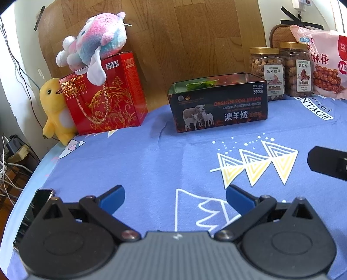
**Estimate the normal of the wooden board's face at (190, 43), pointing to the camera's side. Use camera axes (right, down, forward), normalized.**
(-0.03, 0.58, -0.82)

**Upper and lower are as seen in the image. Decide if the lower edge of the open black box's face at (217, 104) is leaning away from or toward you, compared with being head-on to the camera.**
Away.

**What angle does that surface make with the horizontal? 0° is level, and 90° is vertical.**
86 degrees.

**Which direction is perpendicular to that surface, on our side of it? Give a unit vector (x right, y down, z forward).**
(-0.07, 0.51, -0.86)

